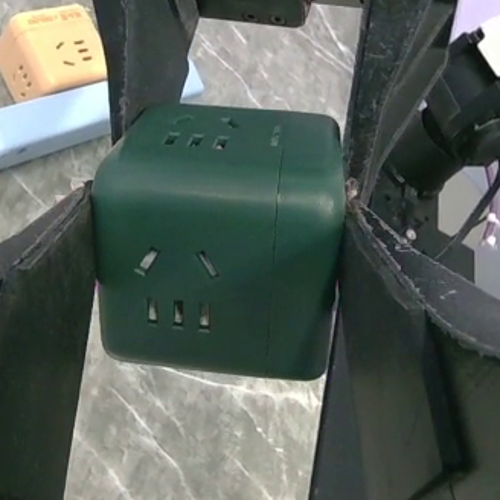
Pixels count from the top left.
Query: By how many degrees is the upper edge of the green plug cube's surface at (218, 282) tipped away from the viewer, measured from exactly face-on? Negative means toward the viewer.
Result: -29
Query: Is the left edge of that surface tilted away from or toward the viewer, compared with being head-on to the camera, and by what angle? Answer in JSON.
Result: {"direction": "away", "degrees": 9}
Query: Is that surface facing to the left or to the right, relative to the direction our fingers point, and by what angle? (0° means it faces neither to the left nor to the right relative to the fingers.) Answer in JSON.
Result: {"direction": "left", "degrees": 6}
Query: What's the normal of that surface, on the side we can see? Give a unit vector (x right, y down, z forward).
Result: [-0.10, 0.44, -0.89]
